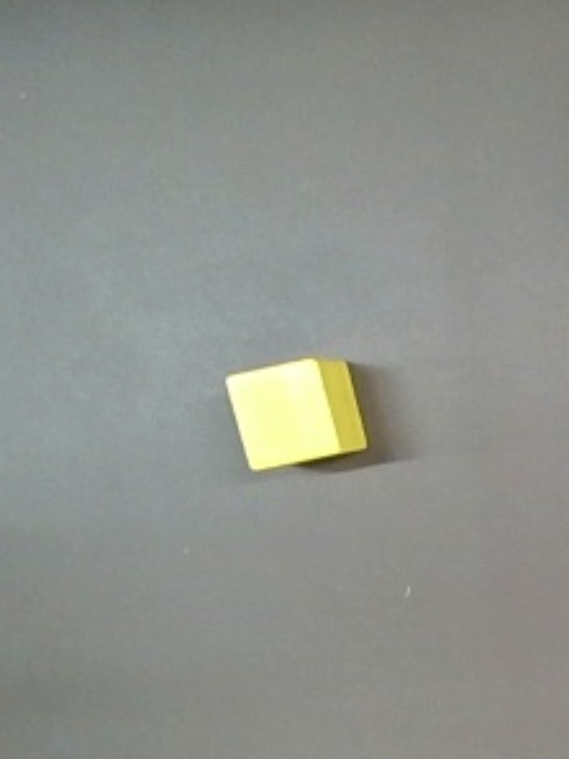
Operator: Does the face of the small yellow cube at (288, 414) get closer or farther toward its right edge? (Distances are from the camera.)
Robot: Closer.
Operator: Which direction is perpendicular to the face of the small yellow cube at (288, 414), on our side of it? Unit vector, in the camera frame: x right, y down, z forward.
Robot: x=-0.37, y=-0.04, z=-0.93
